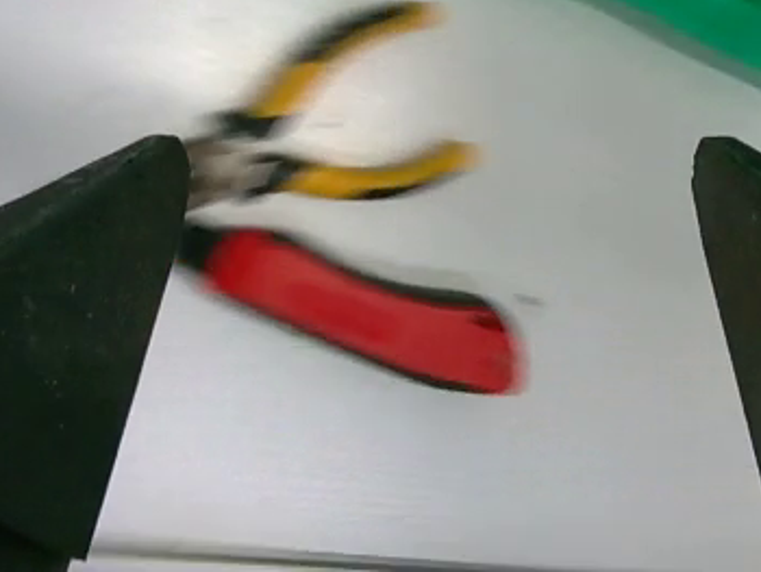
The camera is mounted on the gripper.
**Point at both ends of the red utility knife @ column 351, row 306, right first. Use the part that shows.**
column 523, row 369 and column 179, row 242

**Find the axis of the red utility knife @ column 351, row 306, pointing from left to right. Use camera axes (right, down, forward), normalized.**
[0.84, 0.33, 0.43]

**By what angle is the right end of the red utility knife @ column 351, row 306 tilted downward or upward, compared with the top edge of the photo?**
20° down

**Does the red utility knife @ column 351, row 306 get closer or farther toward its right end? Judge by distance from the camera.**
farther

